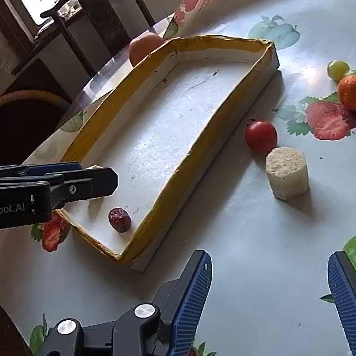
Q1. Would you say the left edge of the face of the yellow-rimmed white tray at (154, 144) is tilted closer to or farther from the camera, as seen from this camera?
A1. Farther

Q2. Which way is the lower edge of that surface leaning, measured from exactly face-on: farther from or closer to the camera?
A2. Closer

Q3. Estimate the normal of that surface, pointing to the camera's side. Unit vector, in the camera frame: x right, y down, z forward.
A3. [-0.46, -0.55, -0.69]

